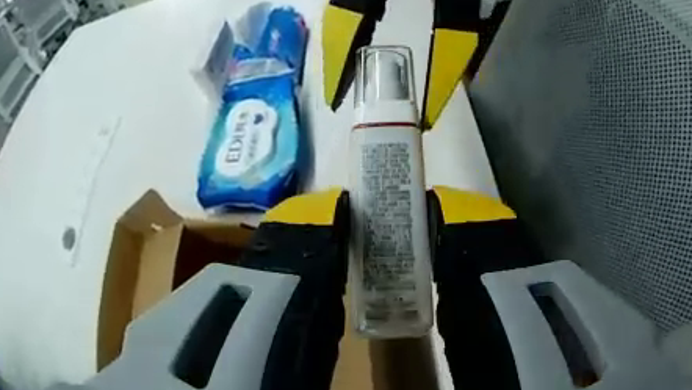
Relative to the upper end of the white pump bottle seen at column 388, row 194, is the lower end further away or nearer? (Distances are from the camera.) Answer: Nearer.
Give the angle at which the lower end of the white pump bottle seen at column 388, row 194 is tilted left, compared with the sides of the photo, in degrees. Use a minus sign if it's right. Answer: -3
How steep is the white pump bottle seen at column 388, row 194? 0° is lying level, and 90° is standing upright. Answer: 11°.
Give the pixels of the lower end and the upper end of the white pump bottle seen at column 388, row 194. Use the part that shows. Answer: column 397, row 339 and column 381, row 45
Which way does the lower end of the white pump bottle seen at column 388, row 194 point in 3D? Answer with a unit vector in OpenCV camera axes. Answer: [-0.01, 0.97, -0.22]
